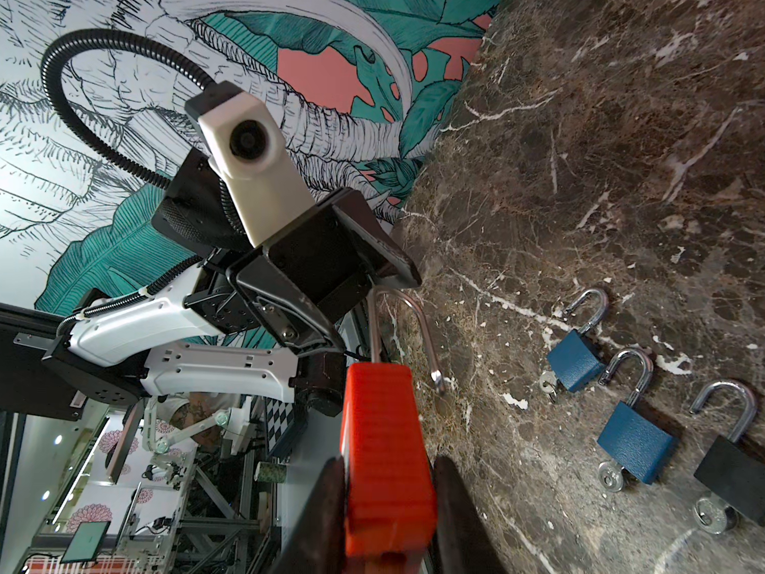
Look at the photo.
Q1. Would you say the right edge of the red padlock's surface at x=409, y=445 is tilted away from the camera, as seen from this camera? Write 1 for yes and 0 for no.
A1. 1

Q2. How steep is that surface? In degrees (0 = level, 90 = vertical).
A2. 67 deg

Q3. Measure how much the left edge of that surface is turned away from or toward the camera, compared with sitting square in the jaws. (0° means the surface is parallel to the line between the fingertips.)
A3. 5 deg toward

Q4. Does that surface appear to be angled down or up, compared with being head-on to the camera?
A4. Up

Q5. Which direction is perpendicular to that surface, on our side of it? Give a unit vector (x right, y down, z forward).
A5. (0.08, -0.86, -0.50)

